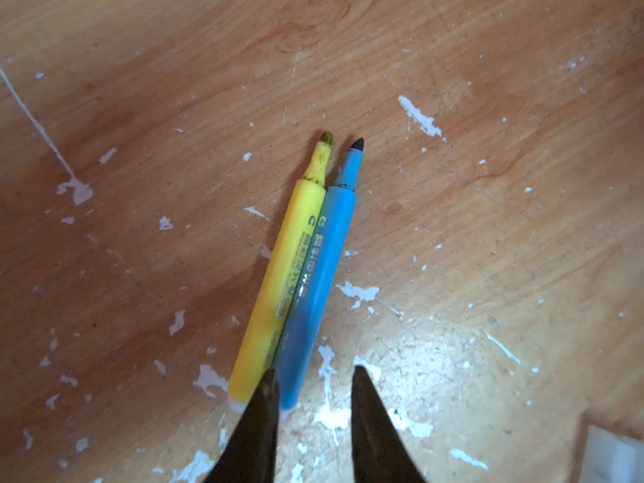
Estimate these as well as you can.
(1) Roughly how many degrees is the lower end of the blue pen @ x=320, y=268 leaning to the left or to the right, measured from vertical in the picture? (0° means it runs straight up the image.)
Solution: left by 17 deg
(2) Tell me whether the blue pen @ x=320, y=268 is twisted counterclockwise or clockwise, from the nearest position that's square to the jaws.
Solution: CW
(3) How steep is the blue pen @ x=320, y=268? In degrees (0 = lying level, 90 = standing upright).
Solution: 1 deg
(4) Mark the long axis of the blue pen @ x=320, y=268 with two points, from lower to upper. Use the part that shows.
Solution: x=276, y=413 and x=360, y=138
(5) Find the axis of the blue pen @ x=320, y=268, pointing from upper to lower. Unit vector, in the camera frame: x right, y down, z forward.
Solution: [-0.31, 0.95, -0.07]
